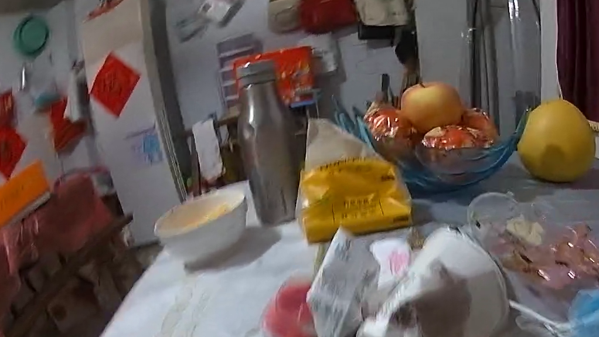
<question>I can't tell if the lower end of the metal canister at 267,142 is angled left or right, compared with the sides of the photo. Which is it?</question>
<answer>right</answer>
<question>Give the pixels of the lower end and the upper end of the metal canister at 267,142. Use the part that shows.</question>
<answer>282,222 and 256,61</answer>
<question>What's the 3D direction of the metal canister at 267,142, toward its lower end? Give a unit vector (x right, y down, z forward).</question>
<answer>[0.18, 0.98, 0.10]</answer>
